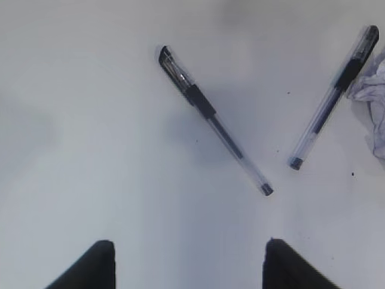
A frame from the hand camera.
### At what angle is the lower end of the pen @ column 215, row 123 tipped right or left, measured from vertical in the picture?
Right by 38 deg.

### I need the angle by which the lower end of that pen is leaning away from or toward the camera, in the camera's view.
Away from the camera by 6 deg.

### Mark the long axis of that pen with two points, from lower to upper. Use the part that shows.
column 270, row 194 and column 159, row 50

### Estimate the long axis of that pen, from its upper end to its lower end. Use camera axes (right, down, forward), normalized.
(0.62, 0.78, 0.10)

